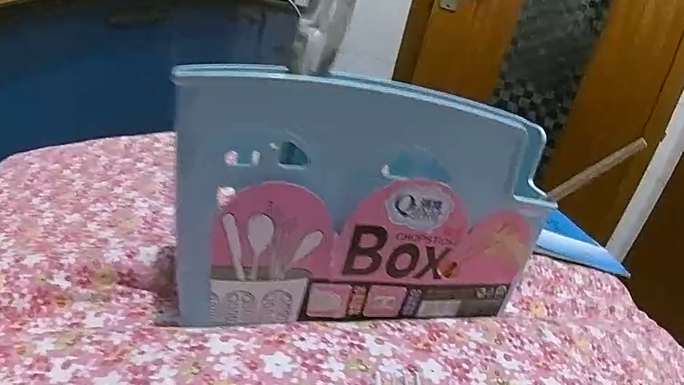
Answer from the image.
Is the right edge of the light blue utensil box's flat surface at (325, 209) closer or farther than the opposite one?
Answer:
farther
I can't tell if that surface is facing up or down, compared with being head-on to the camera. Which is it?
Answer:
down
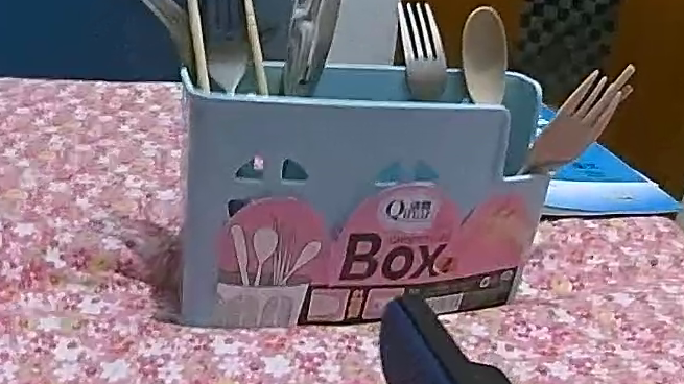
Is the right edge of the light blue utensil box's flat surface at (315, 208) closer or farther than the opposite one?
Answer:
farther
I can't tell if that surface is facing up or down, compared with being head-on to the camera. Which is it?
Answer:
down
